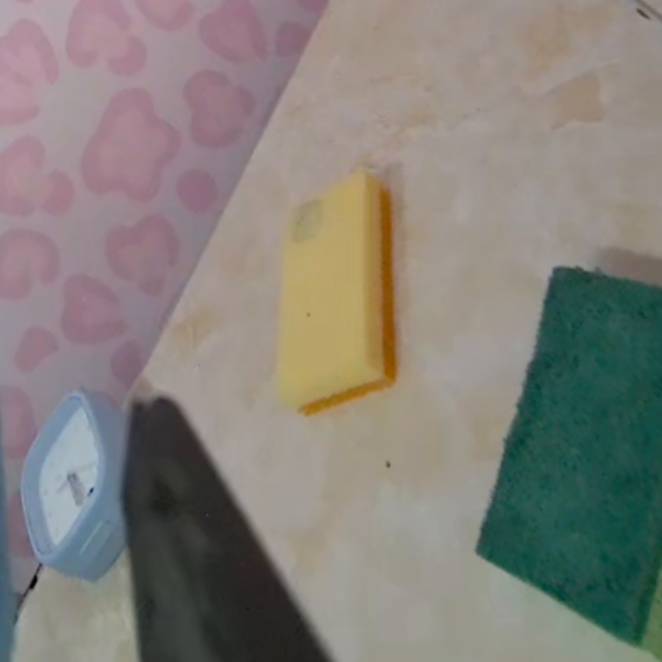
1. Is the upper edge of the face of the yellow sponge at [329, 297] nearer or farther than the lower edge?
farther
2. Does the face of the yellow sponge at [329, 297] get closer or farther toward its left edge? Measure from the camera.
farther
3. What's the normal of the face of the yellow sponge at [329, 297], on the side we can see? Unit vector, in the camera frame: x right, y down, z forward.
(-0.72, -0.36, -0.59)
